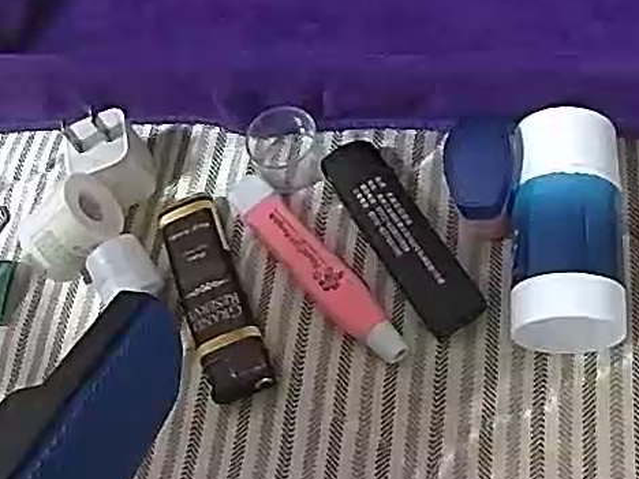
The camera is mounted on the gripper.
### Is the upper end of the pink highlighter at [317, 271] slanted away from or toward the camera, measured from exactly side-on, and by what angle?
28 deg away

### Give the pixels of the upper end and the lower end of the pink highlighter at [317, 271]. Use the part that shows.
[236, 181] and [401, 357]

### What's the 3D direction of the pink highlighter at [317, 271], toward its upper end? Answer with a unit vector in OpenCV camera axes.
x=-0.60, y=-0.63, z=0.48

